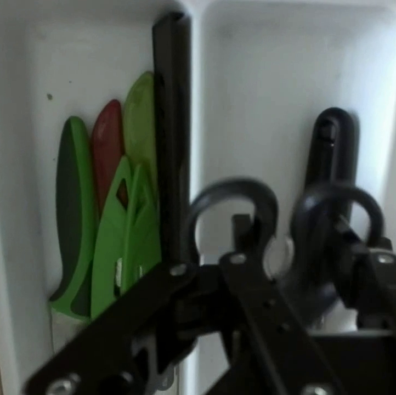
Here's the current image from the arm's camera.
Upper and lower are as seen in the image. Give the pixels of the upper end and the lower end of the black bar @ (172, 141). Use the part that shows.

(171, 10) and (173, 261)

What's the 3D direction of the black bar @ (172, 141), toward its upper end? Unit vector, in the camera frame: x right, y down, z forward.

(0.01, -0.96, -0.27)

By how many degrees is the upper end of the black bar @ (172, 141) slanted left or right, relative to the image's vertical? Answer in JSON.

{"direction": "none", "degrees": 0}

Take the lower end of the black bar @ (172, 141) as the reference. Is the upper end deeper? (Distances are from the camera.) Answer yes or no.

No

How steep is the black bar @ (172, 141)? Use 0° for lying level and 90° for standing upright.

1 deg

